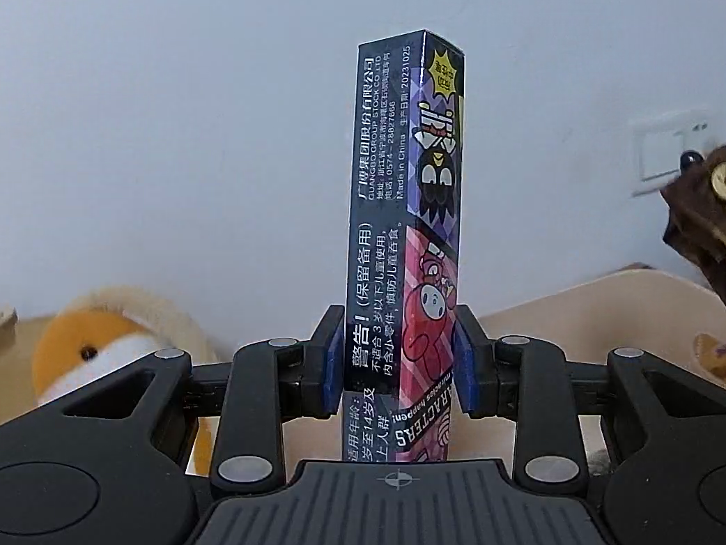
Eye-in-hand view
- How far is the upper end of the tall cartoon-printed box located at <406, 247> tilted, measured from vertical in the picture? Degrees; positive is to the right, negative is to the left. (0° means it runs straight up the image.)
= 2
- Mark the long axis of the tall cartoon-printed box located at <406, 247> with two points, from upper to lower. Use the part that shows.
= <411, 29> and <399, 463>
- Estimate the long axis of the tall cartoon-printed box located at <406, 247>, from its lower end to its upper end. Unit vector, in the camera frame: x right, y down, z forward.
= x=0.03, y=-1.00, z=-0.04
